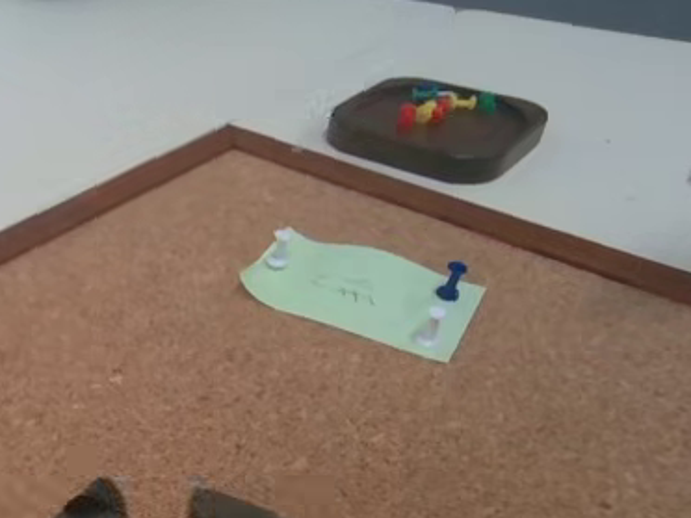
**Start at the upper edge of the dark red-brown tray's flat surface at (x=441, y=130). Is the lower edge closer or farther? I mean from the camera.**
closer

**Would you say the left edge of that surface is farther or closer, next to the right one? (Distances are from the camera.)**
closer

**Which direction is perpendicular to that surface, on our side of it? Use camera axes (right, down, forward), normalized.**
(0.18, -0.84, -0.51)

